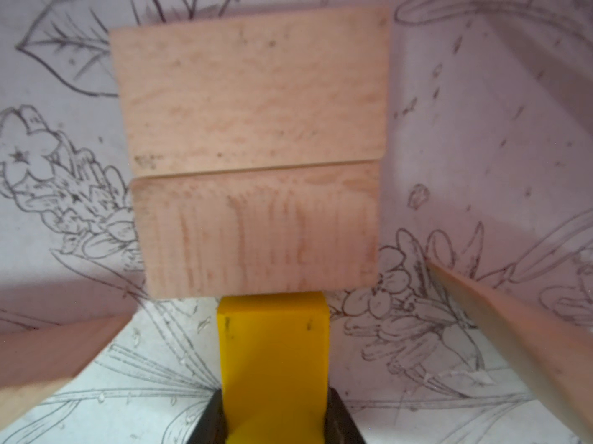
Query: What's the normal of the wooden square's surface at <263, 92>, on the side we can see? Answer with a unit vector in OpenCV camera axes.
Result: (0.05, 0.18, -0.98)
